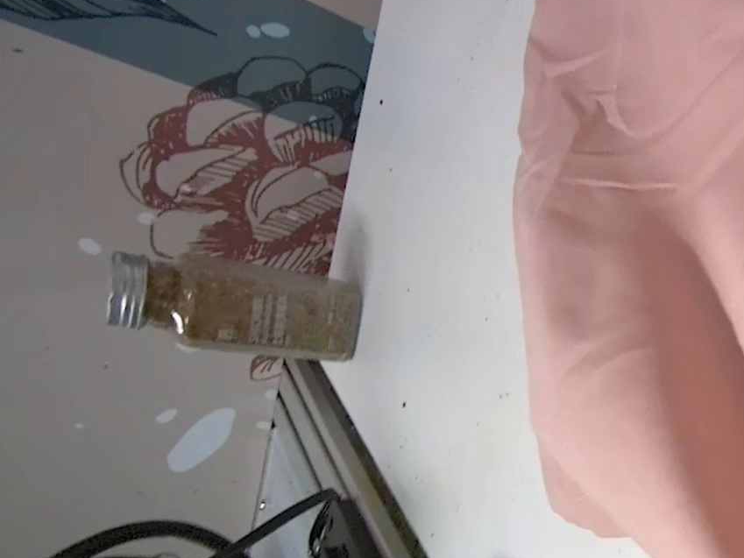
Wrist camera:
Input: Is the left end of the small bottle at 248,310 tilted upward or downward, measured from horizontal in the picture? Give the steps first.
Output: Ends: left 108,288; right 360,328
Result: Up.
